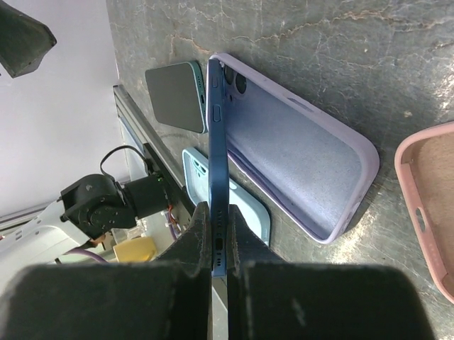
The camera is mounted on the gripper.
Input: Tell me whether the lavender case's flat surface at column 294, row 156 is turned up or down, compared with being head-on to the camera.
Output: down
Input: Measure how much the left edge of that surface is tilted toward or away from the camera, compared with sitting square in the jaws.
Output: 58 degrees away
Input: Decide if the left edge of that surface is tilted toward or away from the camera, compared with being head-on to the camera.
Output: away
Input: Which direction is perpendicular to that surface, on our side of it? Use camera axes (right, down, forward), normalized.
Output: x=-0.84, y=0.30, z=-0.45
